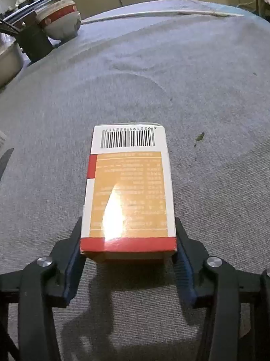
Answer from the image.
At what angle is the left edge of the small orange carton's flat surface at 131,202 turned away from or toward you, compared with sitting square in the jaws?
Away from me by 4°
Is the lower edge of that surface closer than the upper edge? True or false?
True
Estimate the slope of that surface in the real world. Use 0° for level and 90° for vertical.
15°
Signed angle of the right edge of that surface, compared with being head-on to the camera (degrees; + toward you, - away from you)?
3
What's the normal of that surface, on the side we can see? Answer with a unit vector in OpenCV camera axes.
[-0.04, -0.48, -0.88]
